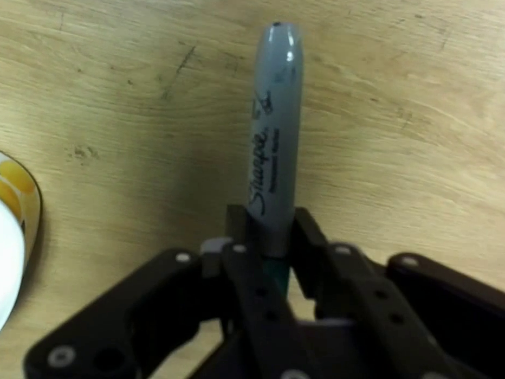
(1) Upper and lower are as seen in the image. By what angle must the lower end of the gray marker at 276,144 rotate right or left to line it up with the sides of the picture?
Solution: Turn it 3 degrees right.
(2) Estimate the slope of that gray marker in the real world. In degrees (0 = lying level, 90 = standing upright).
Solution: 15 degrees.
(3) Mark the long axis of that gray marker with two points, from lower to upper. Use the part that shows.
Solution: 270,257 and 282,21
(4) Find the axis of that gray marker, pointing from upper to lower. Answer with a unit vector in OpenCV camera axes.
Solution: x=-0.04, y=0.98, z=0.20
